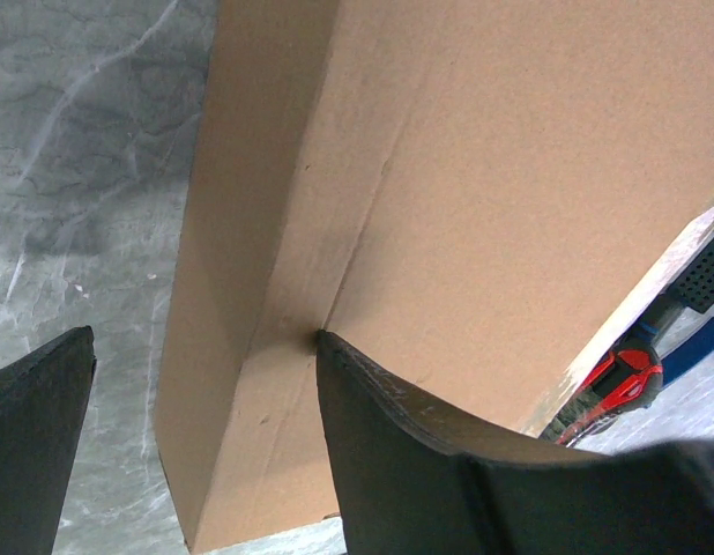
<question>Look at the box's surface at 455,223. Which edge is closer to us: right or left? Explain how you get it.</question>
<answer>Normal (right, down, forward): (0.51, 0.54, -0.66)
Result: left</answer>
